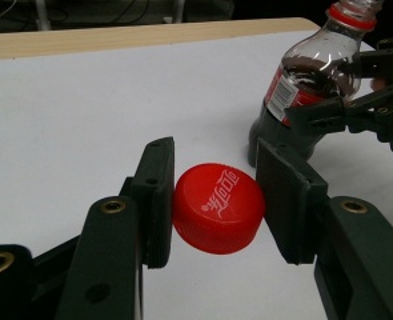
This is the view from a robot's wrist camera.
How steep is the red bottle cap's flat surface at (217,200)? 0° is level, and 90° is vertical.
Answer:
7°
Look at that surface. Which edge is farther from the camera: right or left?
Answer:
right
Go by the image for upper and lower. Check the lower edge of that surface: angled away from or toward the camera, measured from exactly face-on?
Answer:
toward
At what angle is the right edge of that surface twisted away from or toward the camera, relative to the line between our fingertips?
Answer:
8° away
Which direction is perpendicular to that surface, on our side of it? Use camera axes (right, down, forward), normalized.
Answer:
[0.15, -0.72, -0.68]
